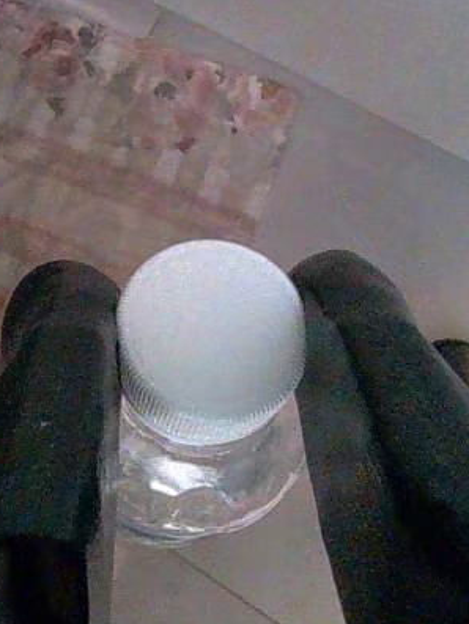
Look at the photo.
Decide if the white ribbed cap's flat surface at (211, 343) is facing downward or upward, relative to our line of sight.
Up.
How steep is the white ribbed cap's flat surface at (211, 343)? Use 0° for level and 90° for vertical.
24 degrees.
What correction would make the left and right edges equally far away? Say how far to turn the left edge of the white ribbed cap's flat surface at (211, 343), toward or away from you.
Turn it away from me by 8 degrees.
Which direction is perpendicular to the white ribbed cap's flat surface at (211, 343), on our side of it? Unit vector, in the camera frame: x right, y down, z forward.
x=0.16, y=-0.25, z=-0.96
